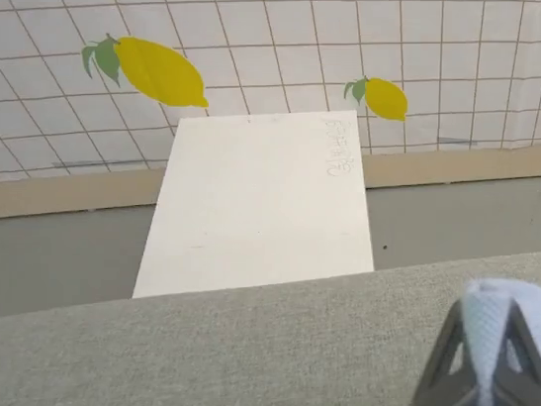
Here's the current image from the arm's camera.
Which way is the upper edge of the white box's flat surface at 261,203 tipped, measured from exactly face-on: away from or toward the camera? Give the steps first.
Normal (right, down, forward): [-0.22, -0.72, -0.66]
Result: Away from the camera.

